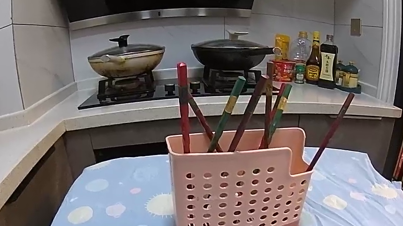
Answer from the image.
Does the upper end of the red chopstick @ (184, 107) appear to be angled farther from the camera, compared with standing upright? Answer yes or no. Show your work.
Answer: Ends: upper (182, 62); lower (186, 153)
Axis, lower to upper (right, down, forward): x=0.00, y=-0.84, z=-0.54
Up: x=-0.01, y=-0.96, z=-0.27
Result: no
